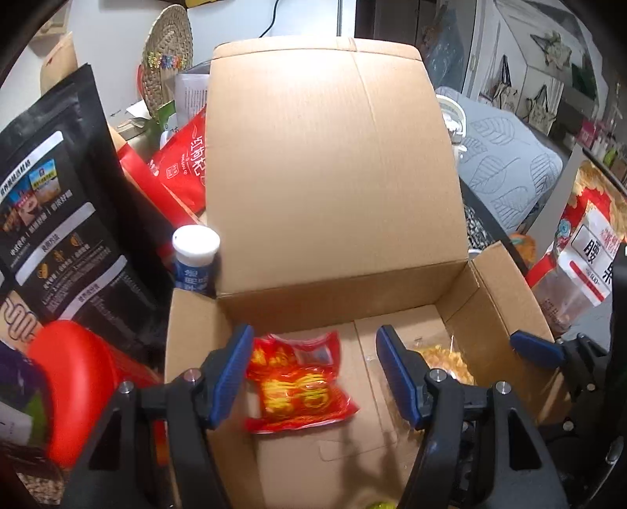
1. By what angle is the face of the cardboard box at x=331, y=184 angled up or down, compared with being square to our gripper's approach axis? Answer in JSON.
{"direction": "up", "degrees": 11}
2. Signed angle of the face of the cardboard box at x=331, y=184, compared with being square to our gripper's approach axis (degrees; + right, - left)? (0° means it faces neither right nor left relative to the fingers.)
8
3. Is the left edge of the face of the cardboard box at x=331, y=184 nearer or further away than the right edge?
Nearer
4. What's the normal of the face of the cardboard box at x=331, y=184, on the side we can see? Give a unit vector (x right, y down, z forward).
x=0.14, y=0.03, z=-0.99
